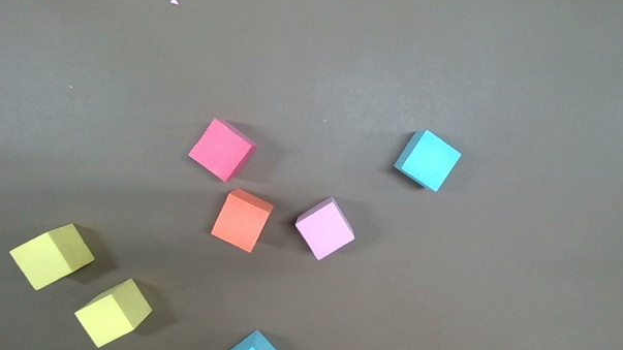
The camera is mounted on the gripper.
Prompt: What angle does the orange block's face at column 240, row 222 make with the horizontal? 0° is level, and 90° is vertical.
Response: 1°

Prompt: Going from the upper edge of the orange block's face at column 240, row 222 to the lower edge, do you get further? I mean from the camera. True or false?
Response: true

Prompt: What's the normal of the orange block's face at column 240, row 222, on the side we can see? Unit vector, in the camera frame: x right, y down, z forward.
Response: [0.00, 0.08, -1.00]

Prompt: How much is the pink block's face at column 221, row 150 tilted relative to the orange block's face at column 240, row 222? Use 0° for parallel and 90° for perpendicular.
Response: 2°

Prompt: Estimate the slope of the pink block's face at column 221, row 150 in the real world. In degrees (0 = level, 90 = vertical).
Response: 1°

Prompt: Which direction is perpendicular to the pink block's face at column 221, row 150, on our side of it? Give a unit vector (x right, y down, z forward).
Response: [-0.03, 0.09, -1.00]

